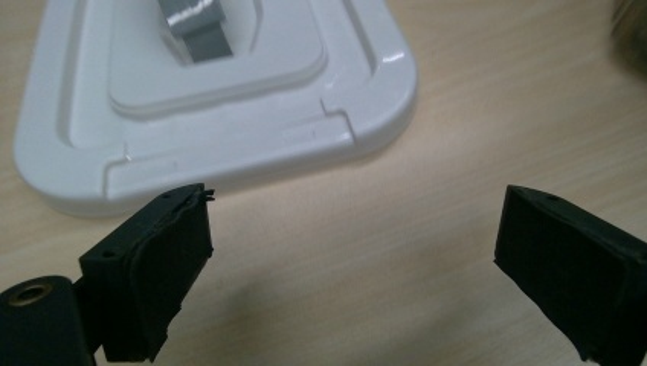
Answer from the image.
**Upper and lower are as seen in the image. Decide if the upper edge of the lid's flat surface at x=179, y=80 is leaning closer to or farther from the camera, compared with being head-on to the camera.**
farther

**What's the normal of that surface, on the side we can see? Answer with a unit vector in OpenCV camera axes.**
[-0.06, -0.45, -0.89]

